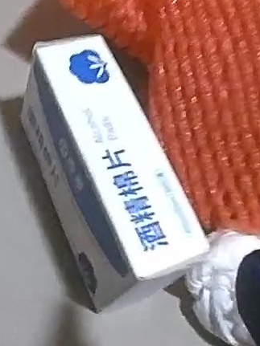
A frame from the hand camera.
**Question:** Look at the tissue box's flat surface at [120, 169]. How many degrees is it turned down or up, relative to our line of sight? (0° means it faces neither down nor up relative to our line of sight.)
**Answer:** Up by 28 deg.

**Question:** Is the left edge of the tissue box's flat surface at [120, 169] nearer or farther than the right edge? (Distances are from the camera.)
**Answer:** Nearer.

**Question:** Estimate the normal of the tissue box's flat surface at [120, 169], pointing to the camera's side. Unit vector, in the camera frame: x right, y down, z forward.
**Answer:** x=0.25, y=-0.45, z=-0.85

